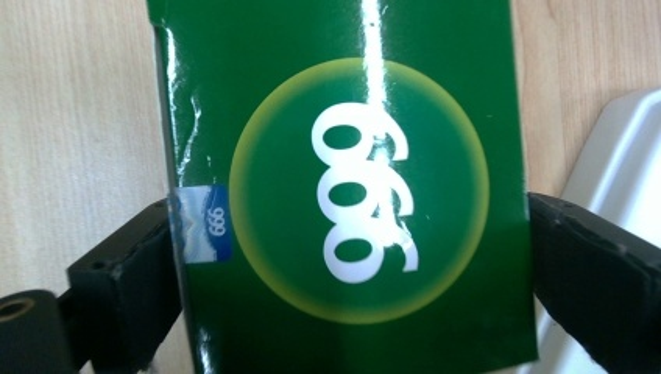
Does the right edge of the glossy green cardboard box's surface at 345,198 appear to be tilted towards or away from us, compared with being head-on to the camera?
away
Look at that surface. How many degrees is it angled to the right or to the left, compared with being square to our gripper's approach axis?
5 degrees right
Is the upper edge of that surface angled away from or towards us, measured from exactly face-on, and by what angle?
4 degrees towards
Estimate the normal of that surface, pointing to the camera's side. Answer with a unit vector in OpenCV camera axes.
(0.10, 0.03, -0.99)
